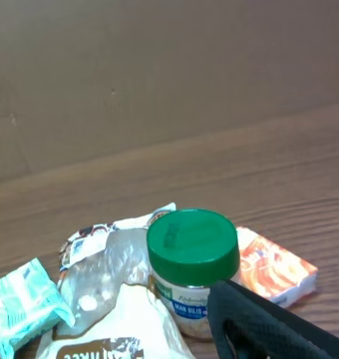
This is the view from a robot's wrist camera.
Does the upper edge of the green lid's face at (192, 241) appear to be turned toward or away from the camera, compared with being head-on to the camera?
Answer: away from the camera
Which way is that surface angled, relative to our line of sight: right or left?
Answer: left
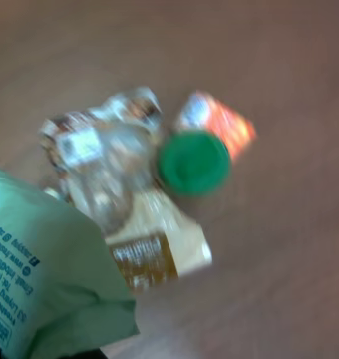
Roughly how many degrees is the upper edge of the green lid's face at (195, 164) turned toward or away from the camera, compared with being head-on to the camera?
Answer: 6° away from the camera
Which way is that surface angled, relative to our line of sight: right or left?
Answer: right
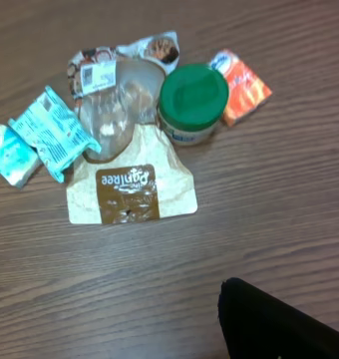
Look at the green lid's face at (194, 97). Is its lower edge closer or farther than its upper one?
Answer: closer
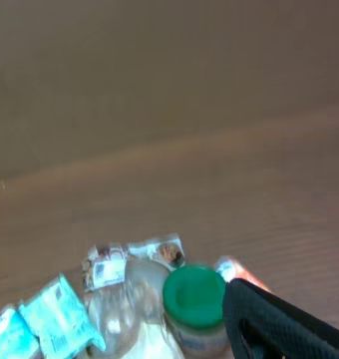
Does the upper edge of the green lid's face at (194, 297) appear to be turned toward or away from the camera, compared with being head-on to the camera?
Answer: away from the camera
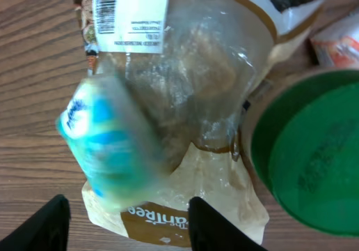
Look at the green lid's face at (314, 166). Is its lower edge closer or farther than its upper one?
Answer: farther
